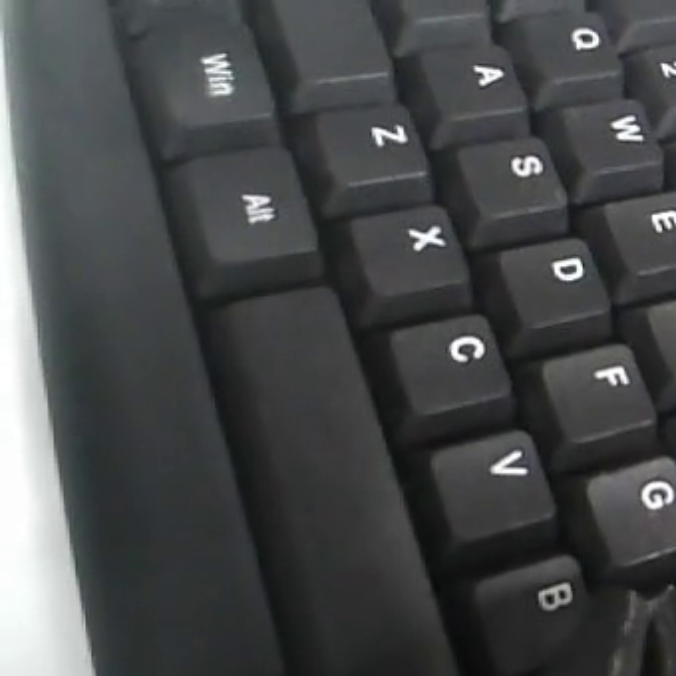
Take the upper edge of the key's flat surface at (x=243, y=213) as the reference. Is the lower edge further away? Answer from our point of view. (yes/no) No
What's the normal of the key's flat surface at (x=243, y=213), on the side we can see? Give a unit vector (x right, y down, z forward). [-0.05, -0.47, -0.88]
